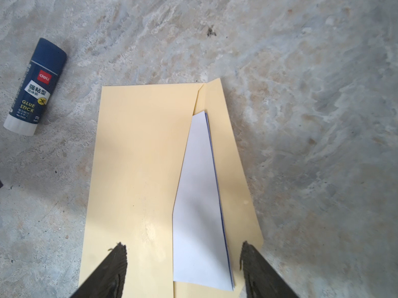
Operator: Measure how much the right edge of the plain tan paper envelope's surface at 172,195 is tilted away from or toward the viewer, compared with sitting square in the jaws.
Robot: 16° toward.
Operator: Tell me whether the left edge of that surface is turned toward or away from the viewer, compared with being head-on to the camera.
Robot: Away.
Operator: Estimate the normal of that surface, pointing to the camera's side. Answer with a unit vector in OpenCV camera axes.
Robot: [-0.17, -0.13, -0.98]
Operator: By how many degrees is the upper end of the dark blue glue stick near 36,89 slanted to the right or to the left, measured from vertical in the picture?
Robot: 23° right.
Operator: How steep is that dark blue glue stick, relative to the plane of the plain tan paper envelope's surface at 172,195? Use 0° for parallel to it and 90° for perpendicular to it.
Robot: 1°.
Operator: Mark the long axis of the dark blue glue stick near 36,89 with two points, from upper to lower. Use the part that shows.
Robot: 55,45 and 17,133
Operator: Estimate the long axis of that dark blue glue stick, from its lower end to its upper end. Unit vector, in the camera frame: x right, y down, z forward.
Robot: [0.44, -0.89, 0.05]
